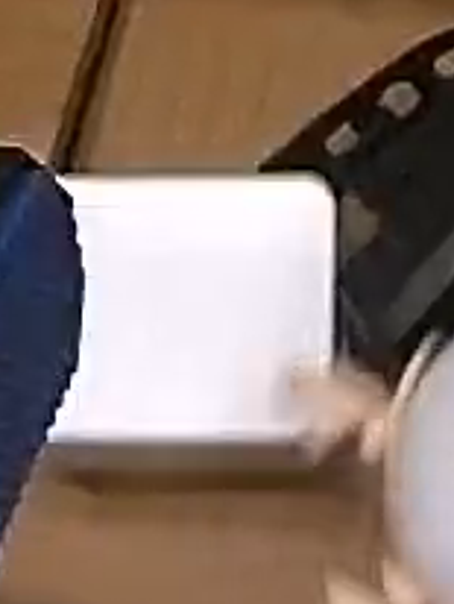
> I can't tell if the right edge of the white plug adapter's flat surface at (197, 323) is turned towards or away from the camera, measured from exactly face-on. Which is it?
Towards the camera.
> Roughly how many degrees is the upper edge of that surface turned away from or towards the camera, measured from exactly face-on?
16° away from the camera.
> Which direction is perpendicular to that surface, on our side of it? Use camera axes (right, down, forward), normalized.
(-0.24, -0.28, -0.93)
